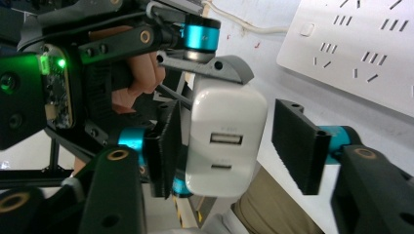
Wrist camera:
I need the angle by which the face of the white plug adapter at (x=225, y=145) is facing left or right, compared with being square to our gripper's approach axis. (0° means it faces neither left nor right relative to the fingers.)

3 deg left

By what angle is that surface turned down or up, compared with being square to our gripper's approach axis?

1 deg down

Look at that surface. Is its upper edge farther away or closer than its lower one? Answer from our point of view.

closer

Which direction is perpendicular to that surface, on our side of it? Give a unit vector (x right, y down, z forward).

(-0.04, 0.32, -0.95)

